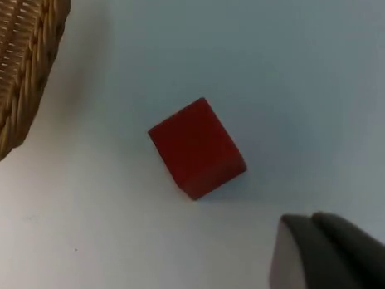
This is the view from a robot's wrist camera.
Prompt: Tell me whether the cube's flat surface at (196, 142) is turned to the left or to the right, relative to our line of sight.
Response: Left

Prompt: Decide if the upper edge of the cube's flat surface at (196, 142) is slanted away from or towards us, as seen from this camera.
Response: Away

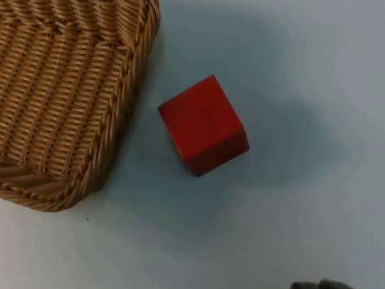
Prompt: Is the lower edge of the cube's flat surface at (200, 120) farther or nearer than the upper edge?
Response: Nearer

